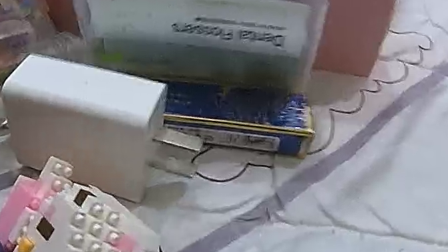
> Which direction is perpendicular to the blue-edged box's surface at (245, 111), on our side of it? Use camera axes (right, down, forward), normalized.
x=0.07, y=-0.58, z=-0.81
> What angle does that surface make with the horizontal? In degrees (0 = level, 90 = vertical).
5 degrees
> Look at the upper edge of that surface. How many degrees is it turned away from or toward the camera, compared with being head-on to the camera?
Away by 38 degrees
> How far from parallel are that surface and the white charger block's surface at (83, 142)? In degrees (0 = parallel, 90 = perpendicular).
72 degrees
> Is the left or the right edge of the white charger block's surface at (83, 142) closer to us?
Right
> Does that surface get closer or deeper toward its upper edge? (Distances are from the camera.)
Closer
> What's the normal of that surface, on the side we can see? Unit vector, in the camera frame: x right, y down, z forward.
x=-0.19, y=0.57, z=-0.80
